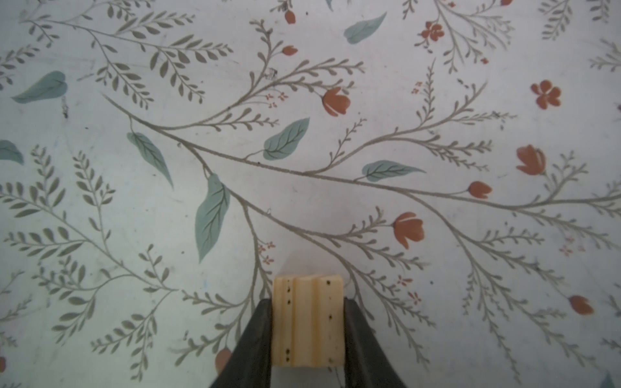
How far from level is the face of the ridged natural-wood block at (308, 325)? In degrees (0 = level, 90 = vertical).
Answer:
2 degrees
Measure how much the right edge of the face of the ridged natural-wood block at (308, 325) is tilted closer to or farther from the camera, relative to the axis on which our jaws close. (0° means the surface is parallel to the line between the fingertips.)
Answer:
1 degree closer
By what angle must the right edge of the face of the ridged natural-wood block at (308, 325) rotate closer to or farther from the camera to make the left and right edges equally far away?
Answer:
Turn it 1 degree farther from the camera
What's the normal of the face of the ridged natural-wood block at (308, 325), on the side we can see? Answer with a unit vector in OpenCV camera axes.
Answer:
[0.00, -0.24, -0.97]
